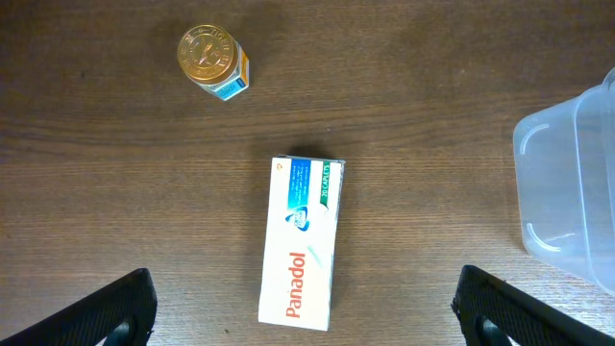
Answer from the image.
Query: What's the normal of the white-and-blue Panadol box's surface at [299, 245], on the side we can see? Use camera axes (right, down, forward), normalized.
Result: [-0.04, -0.03, -1.00]
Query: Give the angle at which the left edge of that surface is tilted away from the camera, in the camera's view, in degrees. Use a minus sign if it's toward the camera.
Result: 4
